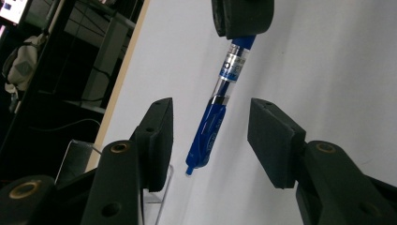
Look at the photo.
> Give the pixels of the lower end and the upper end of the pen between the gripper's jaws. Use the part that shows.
190,175 and 246,32
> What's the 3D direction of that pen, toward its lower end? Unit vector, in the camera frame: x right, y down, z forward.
x=-0.33, y=0.90, z=0.30
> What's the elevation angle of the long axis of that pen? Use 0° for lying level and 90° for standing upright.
15°
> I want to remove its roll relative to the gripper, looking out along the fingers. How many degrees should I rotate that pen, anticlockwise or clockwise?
turn it 19° anticlockwise
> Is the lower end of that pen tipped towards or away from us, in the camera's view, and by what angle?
16° away from us
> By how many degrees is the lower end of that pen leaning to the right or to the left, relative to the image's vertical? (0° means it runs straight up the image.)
21° to the left
